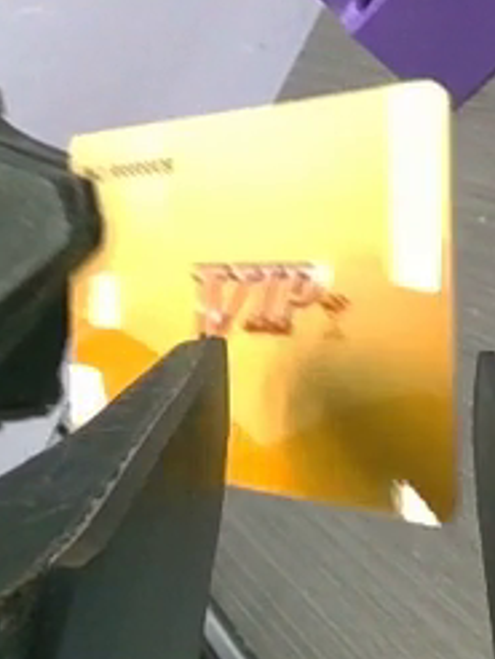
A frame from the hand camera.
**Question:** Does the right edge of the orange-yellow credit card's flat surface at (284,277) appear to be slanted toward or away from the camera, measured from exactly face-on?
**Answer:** Toward

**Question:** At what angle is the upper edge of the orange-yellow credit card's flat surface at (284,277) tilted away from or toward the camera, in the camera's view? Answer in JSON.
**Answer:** {"direction": "toward", "degrees": 1}

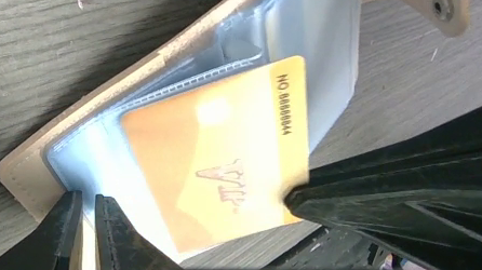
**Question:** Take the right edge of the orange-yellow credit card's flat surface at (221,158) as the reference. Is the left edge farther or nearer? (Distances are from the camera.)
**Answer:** Nearer

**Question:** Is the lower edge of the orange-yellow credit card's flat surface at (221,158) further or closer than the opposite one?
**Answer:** Further

